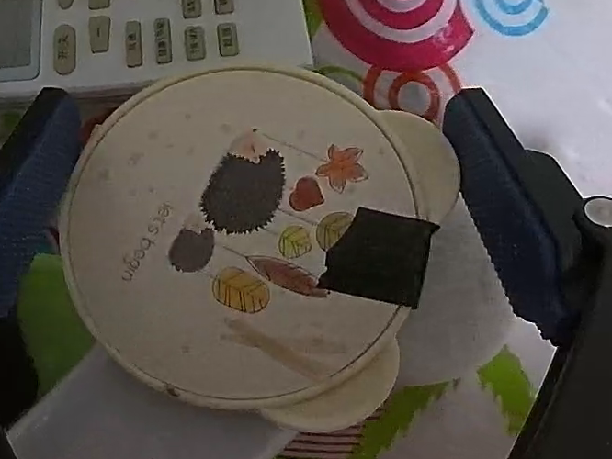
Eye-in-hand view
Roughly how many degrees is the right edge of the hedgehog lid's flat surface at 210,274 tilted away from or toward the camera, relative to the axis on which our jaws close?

toward by 3 deg

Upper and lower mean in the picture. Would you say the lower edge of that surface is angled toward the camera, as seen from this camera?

yes

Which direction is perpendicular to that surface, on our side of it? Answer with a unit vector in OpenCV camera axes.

[0.02, -0.32, -0.95]

